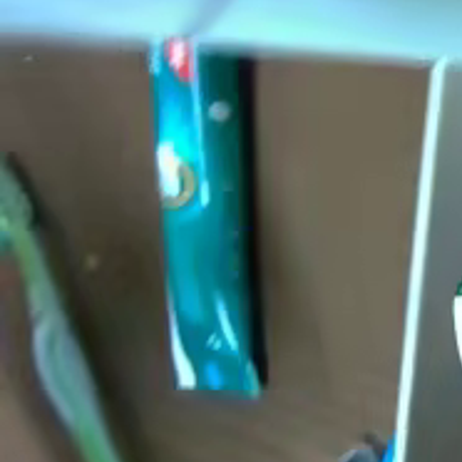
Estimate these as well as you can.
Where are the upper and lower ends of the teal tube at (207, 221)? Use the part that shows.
(192, 39) and (223, 401)

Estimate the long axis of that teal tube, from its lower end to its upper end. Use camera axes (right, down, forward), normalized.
x=-0.08, y=-0.98, z=-0.19

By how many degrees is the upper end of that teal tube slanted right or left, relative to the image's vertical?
5° left

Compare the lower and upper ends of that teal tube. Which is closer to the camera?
The upper end

